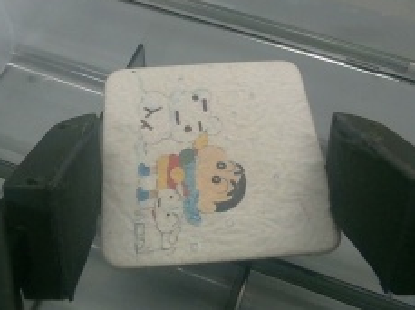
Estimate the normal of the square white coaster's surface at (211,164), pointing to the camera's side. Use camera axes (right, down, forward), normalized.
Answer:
[0.06, -0.40, -0.91]
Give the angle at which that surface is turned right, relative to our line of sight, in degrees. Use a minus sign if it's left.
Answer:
4
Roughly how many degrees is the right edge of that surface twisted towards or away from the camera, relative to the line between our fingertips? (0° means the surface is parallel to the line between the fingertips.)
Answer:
0°.
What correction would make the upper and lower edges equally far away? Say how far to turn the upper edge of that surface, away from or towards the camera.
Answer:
Turn it towards the camera by 22°.
